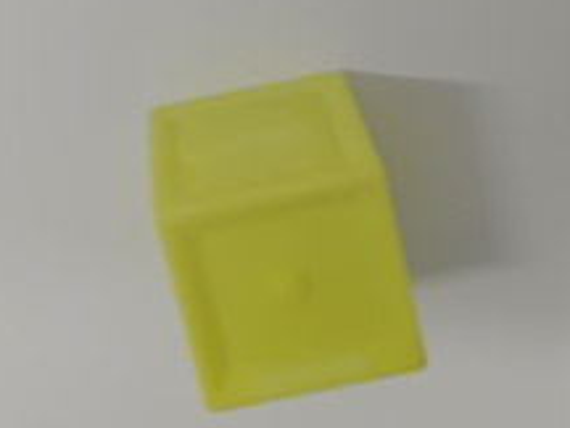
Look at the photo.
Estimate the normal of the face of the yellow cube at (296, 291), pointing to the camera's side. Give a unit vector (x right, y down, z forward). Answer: x=0.15, y=0.48, z=-0.86
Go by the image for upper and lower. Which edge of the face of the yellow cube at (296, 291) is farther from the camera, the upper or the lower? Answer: Lower
